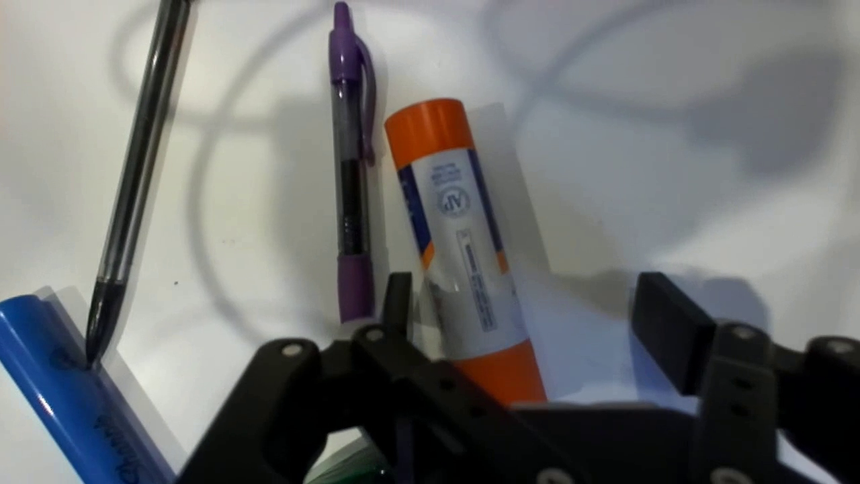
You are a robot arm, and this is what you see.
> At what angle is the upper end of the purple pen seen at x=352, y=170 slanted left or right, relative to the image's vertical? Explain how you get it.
Ends: upper x=351, y=3; lower x=354, y=321
Result: 1° left
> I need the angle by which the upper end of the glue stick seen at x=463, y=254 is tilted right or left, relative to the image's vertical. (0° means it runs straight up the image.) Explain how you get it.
Ends: upper x=421, y=102; lower x=506, y=411
Result: 15° left
